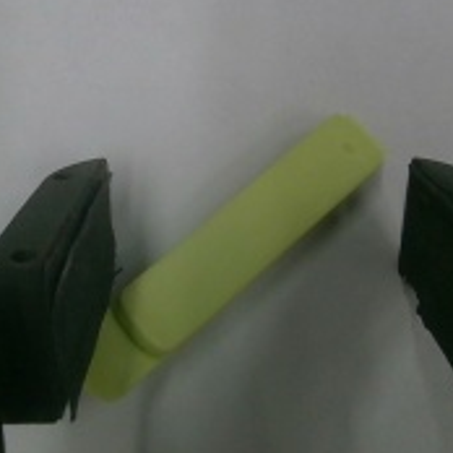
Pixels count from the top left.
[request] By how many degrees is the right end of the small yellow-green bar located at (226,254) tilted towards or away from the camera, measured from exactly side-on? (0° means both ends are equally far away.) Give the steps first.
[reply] Ends: right (365,128); left (80,384)
Axis, left to right (right, down, forward): x=0.74, y=-0.65, z=0.17
Result: 9° away.
